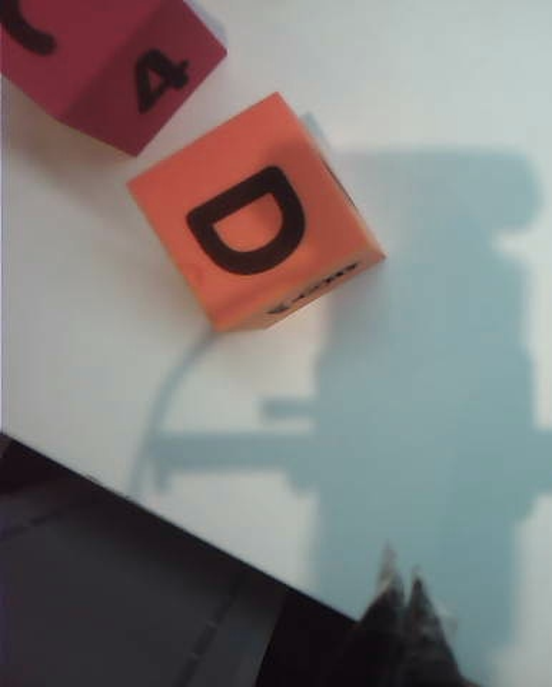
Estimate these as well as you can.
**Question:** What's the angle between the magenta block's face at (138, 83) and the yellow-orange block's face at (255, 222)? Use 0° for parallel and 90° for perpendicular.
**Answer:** 89 deg.

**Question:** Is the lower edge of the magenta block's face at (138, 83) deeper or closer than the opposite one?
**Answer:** Deeper.

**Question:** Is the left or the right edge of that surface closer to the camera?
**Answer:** The left edge.

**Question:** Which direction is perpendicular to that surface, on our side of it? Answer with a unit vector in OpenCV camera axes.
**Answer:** (0.74, 0.66, -0.14)

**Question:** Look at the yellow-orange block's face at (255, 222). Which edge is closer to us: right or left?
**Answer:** The right edge.

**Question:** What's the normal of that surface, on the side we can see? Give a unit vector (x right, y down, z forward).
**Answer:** (-0.24, 0.03, -0.97)

